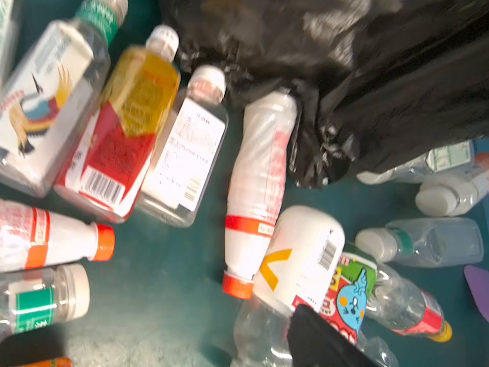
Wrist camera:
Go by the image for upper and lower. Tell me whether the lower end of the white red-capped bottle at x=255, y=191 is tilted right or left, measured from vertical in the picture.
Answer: Left
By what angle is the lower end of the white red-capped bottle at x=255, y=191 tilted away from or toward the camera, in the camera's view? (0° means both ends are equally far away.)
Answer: 3 degrees toward
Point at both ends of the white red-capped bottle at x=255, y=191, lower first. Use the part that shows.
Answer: x=237, y=297 and x=271, y=90
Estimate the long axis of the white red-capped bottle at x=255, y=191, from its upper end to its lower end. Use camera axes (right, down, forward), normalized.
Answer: x=-0.19, y=0.98, z=-0.07
